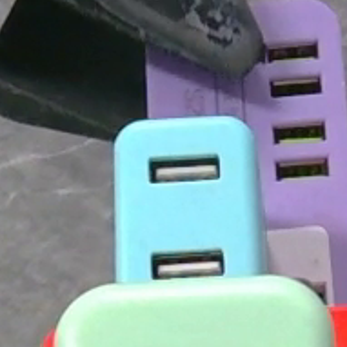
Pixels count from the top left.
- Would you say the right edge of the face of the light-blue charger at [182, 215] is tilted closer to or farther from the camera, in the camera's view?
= Closer to the camera
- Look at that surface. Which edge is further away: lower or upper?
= The upper edge
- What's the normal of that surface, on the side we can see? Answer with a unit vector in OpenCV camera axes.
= [-0.16, -0.51, -0.85]
